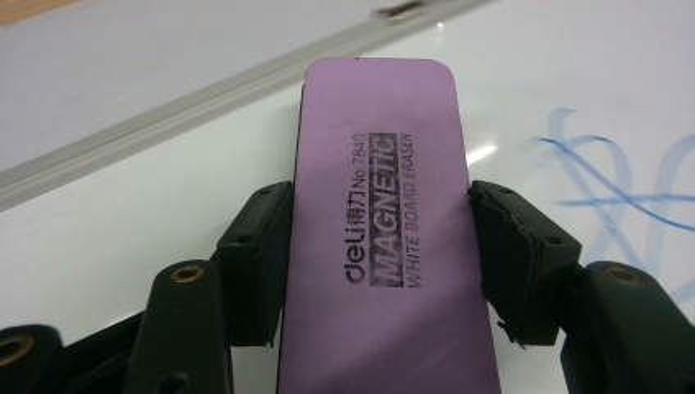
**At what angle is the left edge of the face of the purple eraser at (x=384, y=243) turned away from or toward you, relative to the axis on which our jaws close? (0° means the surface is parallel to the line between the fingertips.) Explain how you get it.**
Normal (right, down, forward): (0.03, -0.40, -0.92)
Line between the fingertips: (1.00, 0.01, 0.00)
Result: toward by 1°

